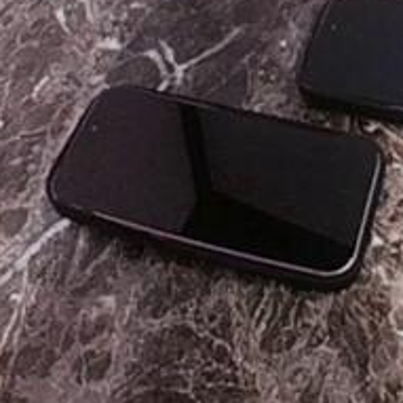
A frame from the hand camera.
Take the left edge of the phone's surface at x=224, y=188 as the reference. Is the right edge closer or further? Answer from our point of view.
closer

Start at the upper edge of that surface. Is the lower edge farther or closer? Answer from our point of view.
closer

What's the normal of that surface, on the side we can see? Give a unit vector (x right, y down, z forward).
(-0.21, -0.52, -0.83)

